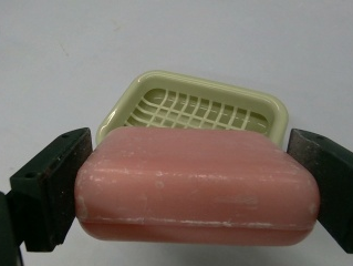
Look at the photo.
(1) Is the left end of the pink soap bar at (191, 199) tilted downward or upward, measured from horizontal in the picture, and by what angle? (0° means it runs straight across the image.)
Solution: upward by 1 deg
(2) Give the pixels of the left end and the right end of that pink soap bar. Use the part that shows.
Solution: (74, 198) and (319, 200)
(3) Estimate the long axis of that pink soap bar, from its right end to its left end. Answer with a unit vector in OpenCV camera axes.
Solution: (-1.00, -0.01, -0.04)
